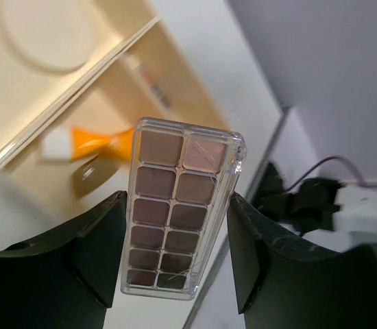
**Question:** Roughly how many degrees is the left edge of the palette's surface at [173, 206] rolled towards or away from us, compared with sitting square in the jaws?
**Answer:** Towards us by 2°

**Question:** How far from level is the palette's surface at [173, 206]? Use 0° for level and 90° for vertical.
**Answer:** 53°

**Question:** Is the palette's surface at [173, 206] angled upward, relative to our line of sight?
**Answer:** No

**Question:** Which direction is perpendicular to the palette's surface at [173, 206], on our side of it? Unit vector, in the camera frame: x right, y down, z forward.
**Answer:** [0.03, 0.49, -0.87]

